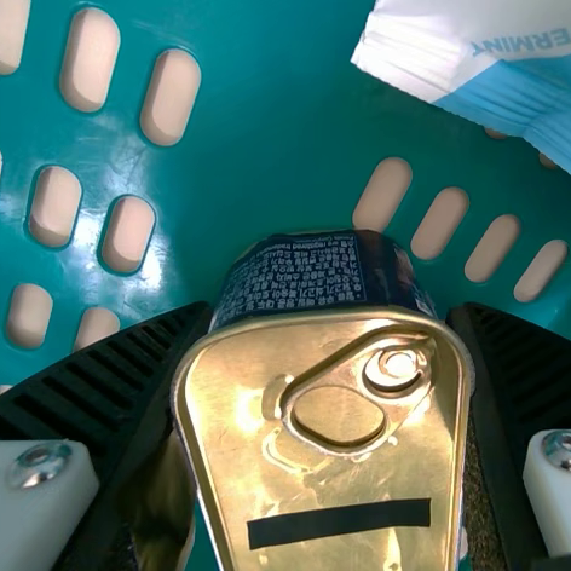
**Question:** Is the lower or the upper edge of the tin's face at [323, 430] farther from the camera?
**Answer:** lower

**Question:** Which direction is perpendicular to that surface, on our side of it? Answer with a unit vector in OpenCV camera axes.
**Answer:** [-0.07, 0.38, -0.92]

